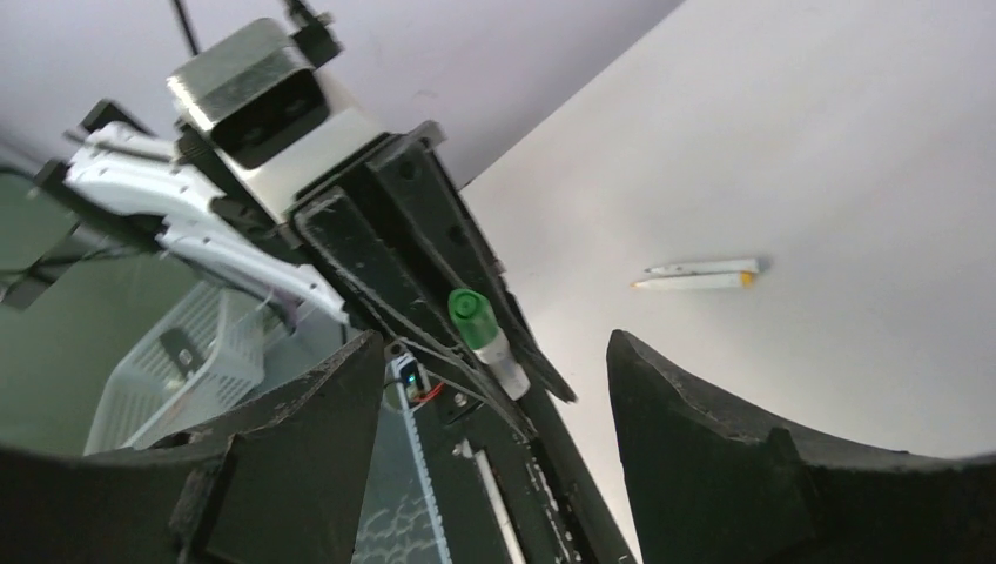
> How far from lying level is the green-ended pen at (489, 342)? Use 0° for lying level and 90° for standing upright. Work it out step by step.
Ends: upper (456, 289); lower (522, 396)
Axis, lower to upper (right, down, forward): x=-0.31, y=-0.60, z=-0.74
Up: x=-0.55, y=-0.48, z=-0.68
Result: 74 degrees
